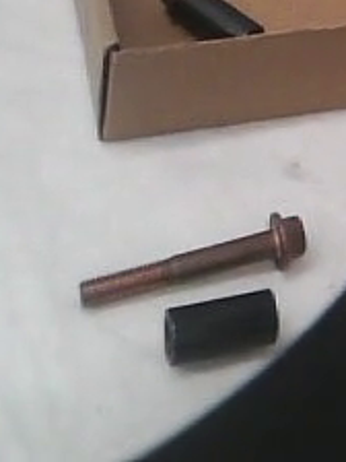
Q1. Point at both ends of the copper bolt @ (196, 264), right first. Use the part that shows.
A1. (304, 236) and (80, 294)

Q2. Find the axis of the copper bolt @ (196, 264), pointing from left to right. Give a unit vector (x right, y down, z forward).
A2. x=0.98, y=-0.19, z=0.12

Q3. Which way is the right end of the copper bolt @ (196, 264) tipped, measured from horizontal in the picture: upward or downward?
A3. up

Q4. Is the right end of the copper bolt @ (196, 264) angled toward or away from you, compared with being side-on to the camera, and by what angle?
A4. 8 degrees away

